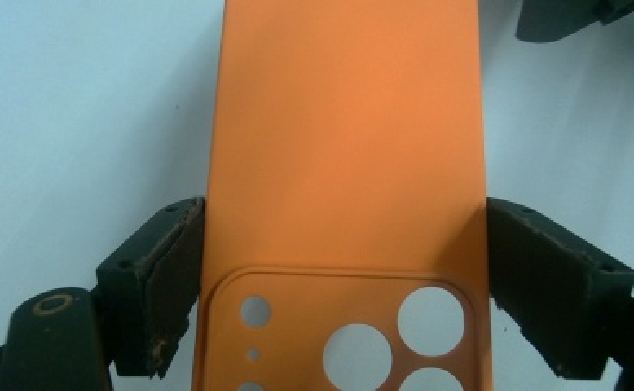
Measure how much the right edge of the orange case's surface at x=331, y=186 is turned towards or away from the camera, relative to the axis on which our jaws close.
away by 1°
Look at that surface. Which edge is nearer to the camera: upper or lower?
lower
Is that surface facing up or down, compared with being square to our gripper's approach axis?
up
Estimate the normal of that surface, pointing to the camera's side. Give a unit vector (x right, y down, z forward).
x=0.04, y=-0.17, z=-0.98
